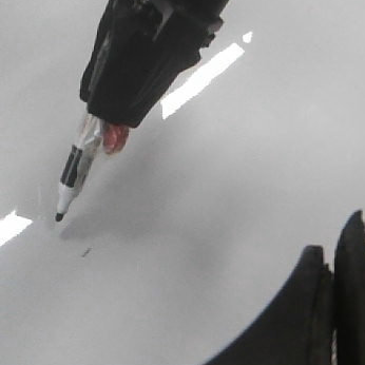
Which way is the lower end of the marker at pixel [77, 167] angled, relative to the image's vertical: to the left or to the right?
left
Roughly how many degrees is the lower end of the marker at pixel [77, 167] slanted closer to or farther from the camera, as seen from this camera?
farther by 36°
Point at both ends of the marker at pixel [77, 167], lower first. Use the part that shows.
[57, 221] and [97, 116]
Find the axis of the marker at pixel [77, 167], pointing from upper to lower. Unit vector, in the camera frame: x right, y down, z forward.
[-0.35, 0.76, 0.55]
